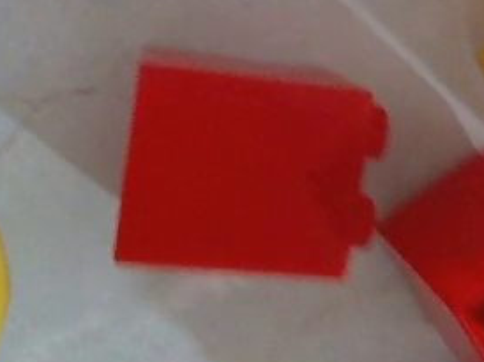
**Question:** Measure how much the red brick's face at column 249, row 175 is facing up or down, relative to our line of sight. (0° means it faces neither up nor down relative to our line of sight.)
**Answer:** 15 degrees down

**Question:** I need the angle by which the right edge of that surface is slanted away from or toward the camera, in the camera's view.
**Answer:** 9 degrees away

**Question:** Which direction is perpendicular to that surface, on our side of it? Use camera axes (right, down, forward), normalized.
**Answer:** (0.13, 0.26, -0.96)

